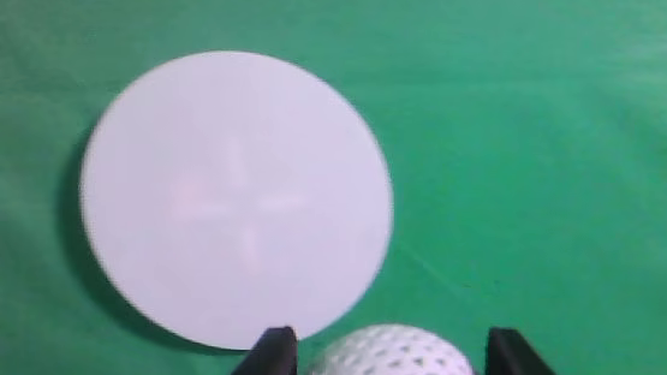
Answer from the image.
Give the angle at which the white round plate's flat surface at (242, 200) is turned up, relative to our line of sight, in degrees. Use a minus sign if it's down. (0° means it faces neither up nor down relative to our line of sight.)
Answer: -6
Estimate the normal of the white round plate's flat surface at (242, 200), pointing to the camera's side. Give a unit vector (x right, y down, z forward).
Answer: x=-0.04, y=0.08, z=-1.00
